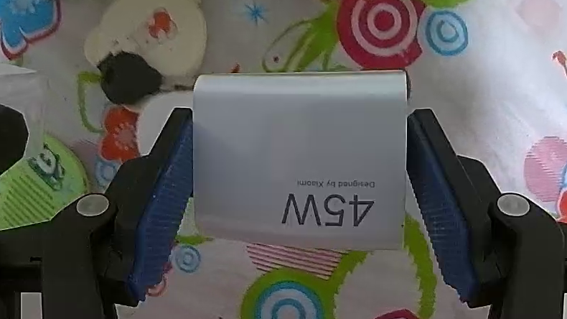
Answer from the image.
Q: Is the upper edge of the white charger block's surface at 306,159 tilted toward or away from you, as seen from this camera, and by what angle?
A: Toward by 7°.
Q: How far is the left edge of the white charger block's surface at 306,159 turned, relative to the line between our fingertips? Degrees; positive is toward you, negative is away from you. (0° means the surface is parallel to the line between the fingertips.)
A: -11
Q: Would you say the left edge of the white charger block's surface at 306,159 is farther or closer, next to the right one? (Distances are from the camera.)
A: Farther.
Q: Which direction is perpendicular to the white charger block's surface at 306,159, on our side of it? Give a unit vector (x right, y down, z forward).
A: (-0.23, 0.12, -0.96)
